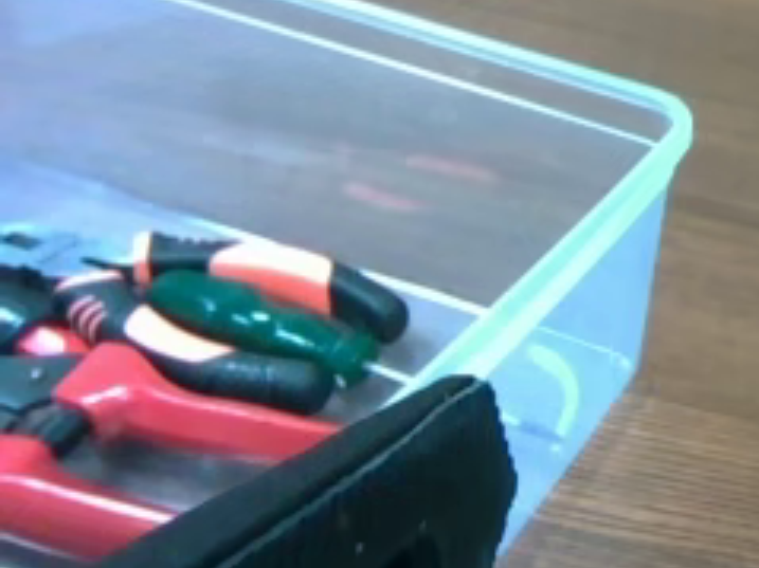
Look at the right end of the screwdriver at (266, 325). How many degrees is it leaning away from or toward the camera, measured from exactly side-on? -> toward by 35°
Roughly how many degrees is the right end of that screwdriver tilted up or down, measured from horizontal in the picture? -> down by 19°
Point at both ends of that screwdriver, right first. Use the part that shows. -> (371, 361) and (150, 286)
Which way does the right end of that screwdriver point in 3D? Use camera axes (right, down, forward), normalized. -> (0.79, 0.34, -0.52)
